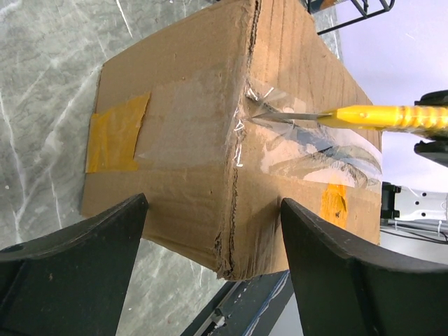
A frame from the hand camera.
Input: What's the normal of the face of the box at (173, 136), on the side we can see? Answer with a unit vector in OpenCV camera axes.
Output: [-0.68, -0.14, -0.72]
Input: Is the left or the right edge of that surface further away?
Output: The left edge.
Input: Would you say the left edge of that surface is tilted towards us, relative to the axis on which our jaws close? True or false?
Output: False.
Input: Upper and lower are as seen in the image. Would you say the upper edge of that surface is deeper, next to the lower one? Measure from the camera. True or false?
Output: True.
